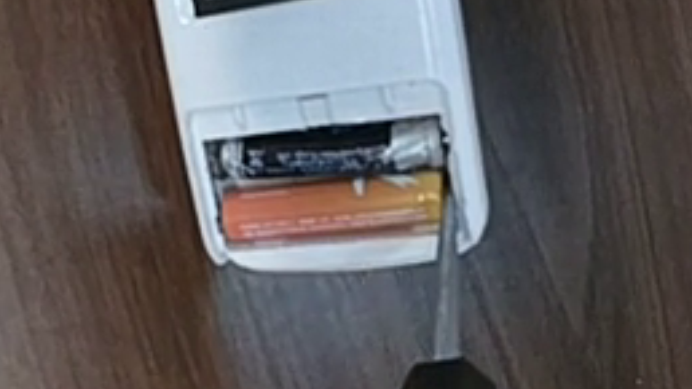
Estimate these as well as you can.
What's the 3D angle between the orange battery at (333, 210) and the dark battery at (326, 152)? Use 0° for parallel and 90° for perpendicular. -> 1 deg.
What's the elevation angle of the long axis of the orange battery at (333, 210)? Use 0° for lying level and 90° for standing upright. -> 25 deg.
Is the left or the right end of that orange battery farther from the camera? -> Left.
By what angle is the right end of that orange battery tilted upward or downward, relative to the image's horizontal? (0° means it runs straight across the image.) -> Up by 4 deg.
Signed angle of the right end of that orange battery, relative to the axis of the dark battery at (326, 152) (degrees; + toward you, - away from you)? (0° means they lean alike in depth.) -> -1
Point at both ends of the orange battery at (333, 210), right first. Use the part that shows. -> (443, 202) and (222, 216)
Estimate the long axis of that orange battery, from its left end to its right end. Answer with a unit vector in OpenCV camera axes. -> x=0.97, y=-0.07, z=-0.23
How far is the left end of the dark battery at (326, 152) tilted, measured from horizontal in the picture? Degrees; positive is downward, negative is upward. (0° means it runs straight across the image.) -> 5
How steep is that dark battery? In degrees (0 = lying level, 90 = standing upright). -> 26 deg.
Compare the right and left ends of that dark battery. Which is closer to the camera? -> Right.
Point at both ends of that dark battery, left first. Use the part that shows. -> (210, 161) and (443, 142)
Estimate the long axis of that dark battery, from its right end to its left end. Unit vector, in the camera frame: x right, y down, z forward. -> x=-0.97, y=0.07, z=0.25
